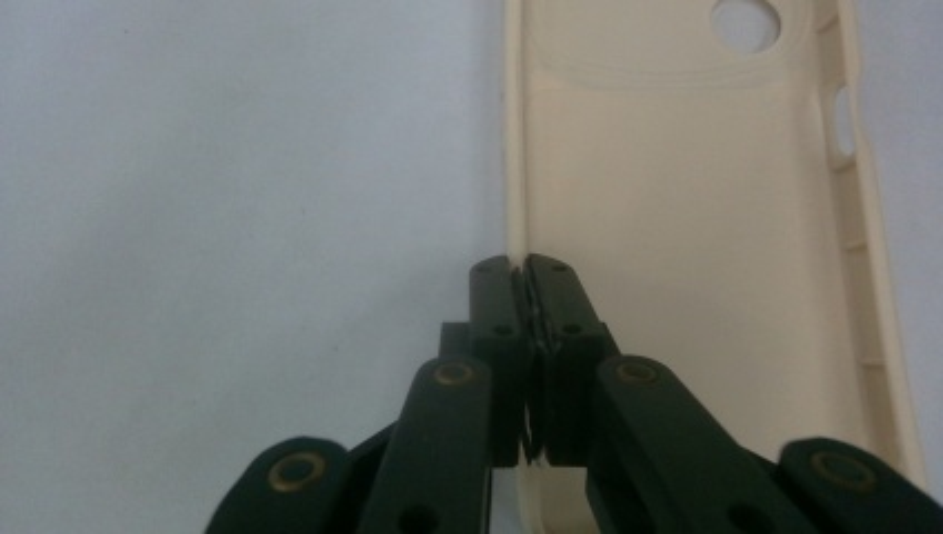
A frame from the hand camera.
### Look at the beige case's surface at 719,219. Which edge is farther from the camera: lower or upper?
The upper edge.

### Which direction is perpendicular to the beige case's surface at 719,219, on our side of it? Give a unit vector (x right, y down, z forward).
[0.03, -0.13, -0.99]

